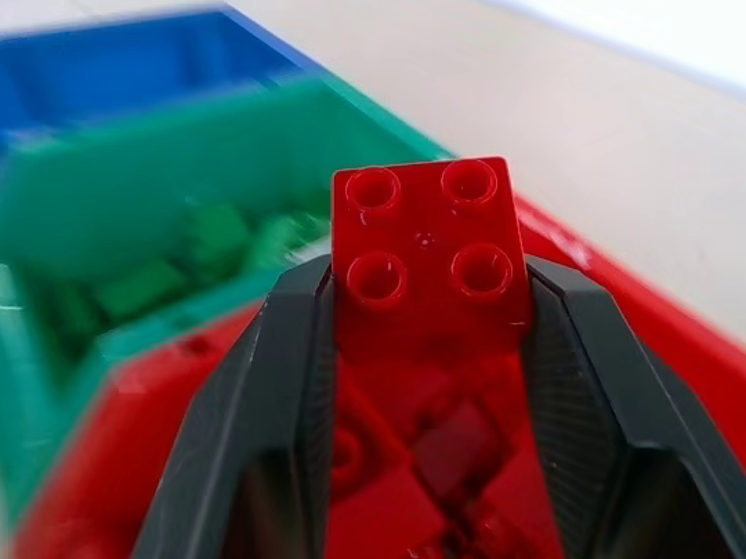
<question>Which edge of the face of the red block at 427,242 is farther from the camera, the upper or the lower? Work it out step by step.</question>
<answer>Normal (right, down, forward): [-0.12, -0.31, -0.94]
Result: The upper edge.</answer>
